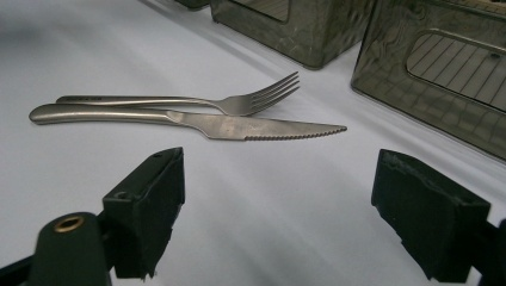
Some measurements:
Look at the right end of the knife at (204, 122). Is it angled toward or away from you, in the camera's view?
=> Toward.
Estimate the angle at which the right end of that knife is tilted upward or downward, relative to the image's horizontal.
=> 5 deg down.
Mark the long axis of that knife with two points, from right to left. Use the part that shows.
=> (346, 135) and (30, 107)
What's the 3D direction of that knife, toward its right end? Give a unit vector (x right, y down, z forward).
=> [0.99, 0.10, -0.10]
